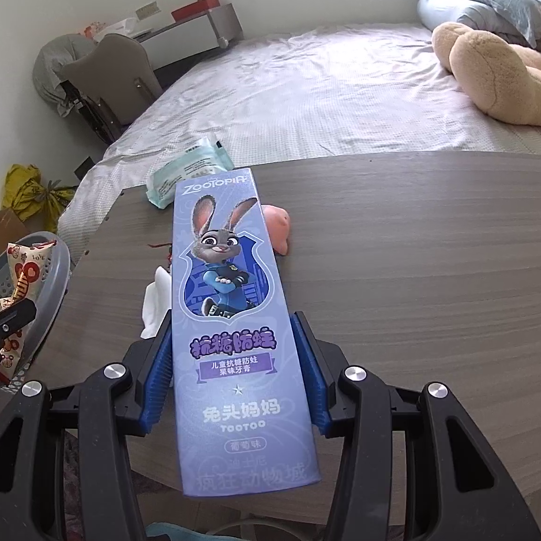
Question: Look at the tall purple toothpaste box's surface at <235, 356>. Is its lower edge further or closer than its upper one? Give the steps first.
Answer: Normal (right, down, forward): (-0.07, -0.55, -0.83)
Result: closer

